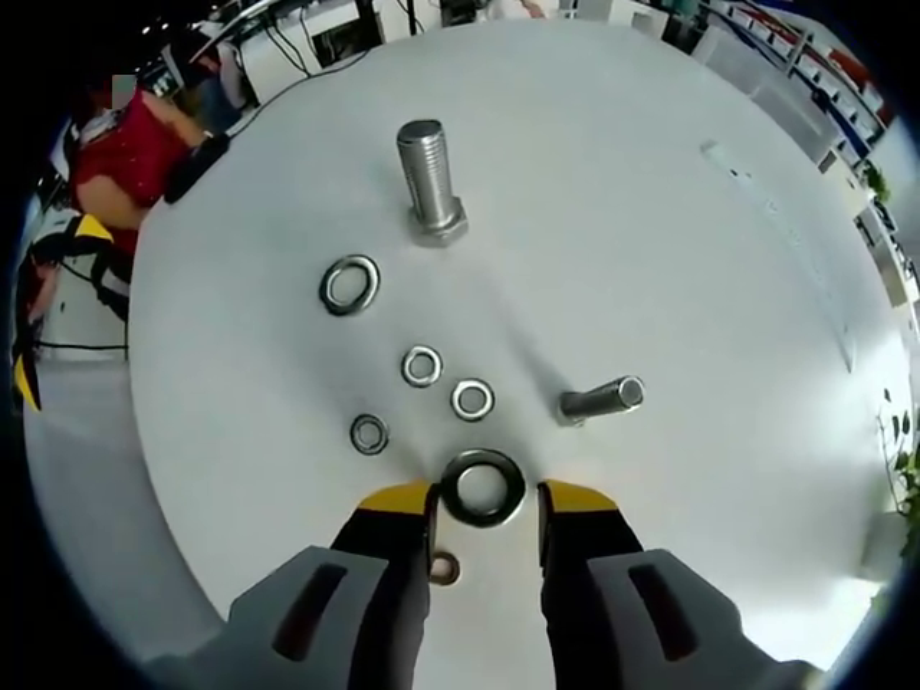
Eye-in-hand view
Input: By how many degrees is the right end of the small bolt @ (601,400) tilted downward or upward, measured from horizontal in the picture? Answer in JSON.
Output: {"direction": "up", "degrees": 14}
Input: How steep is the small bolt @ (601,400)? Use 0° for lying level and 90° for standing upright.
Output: 89°.
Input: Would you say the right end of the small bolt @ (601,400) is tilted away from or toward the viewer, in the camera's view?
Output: Toward.
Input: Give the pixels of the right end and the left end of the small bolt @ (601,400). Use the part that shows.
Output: (644,389) and (558,411)
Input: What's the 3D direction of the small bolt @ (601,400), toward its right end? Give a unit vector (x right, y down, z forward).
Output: x=-0.05, y=-0.27, z=-0.96
